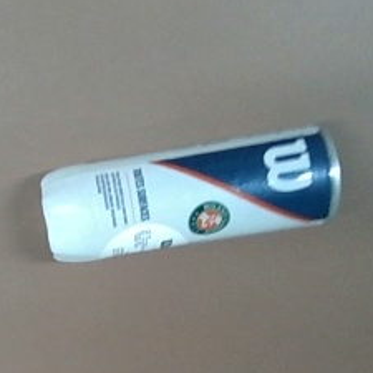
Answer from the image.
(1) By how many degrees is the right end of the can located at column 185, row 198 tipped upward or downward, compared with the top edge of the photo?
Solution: 9° up
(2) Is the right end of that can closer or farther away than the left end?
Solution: Farther away
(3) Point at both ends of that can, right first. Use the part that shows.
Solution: column 340, row 174 and column 45, row 221
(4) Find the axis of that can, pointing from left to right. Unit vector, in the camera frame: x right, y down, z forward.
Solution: [0.98, -0.14, 0.14]
